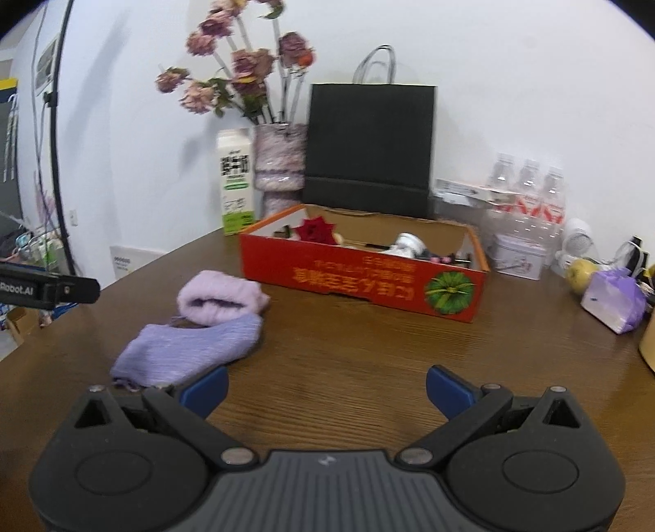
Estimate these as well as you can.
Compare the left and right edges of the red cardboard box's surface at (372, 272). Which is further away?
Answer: left
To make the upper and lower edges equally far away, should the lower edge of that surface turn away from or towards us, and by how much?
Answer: turn it 25 deg towards us
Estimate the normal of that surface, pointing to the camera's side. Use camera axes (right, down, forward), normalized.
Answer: [-0.33, 0.40, -0.85]
